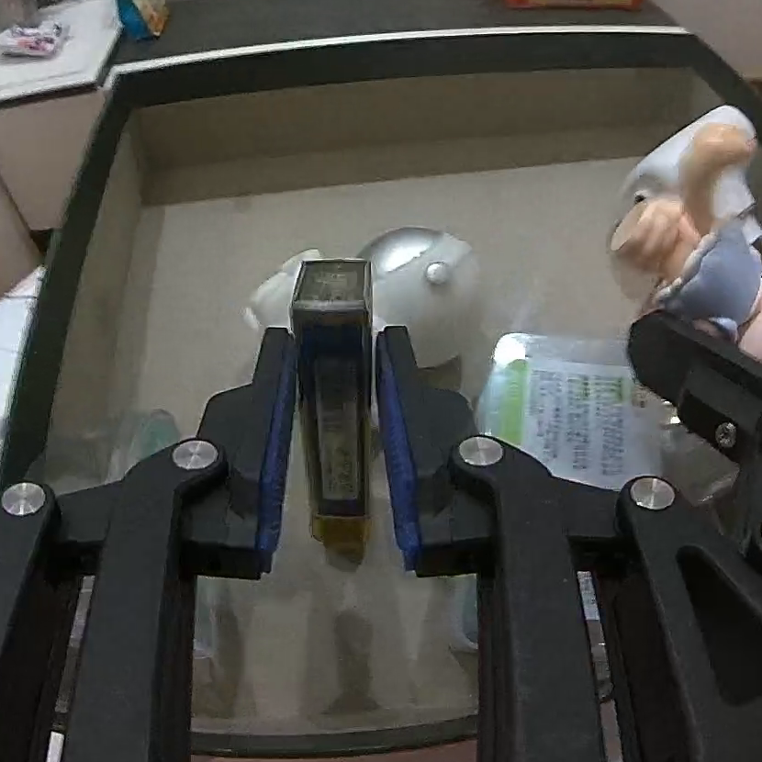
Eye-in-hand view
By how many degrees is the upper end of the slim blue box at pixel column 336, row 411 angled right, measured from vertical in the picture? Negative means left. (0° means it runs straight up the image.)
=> -2
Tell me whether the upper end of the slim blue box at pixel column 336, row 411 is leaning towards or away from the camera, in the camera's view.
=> Towards.
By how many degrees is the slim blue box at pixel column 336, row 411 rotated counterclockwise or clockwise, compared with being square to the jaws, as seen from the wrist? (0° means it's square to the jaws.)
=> 2° counterclockwise.
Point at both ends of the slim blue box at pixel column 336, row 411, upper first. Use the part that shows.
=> column 331, row 258 and column 340, row 562
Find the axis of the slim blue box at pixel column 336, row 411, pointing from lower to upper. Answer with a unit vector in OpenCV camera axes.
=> (0.01, -0.83, -0.56)
